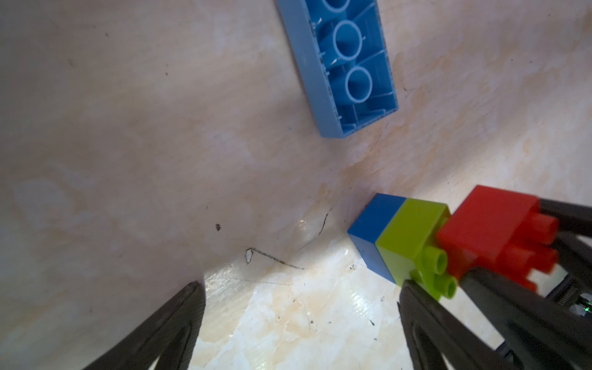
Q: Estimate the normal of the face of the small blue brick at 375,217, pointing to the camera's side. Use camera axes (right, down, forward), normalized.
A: x=-0.62, y=-0.69, z=-0.37
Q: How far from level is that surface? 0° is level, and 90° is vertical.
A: 89°.
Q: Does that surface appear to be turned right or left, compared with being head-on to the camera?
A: Left.
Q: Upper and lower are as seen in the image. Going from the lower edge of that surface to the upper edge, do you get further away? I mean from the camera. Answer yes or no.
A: Yes.
